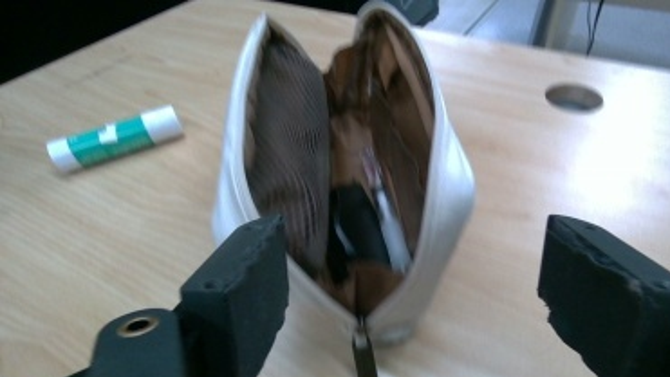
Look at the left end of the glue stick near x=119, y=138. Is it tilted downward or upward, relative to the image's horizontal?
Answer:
Down.
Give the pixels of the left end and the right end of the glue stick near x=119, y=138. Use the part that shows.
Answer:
x=51, y=159 and x=178, y=120
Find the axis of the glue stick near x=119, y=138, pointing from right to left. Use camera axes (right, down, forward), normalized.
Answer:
(-0.90, 0.38, -0.23)
